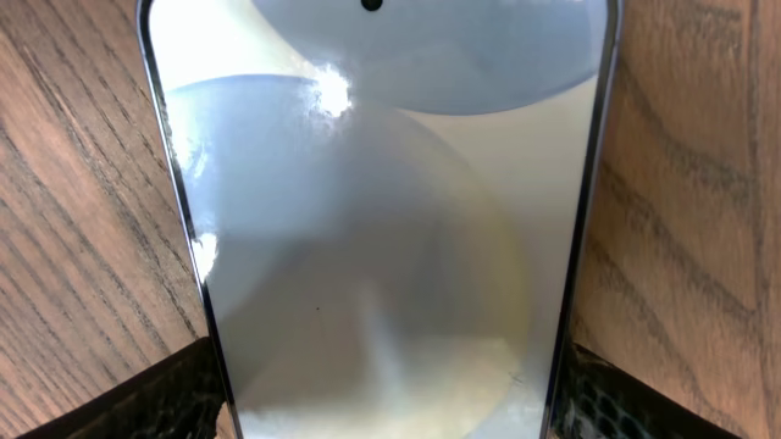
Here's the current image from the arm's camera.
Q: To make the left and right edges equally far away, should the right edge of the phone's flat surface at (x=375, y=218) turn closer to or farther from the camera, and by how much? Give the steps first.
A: Normal (right, down, forward): [-0.06, 0.34, -0.94]
Result: Turn it 6 deg farther from the camera
